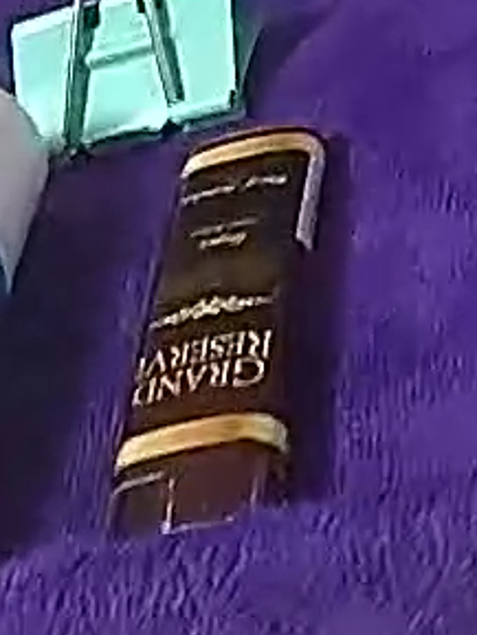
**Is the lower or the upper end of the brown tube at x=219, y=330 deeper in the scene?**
Upper

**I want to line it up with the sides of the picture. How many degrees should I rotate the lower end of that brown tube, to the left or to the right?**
Turn it right by 10°

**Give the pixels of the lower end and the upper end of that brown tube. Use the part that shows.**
x=188, y=541 and x=264, y=121

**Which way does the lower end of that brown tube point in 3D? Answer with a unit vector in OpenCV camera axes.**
(-0.10, 0.70, -0.71)

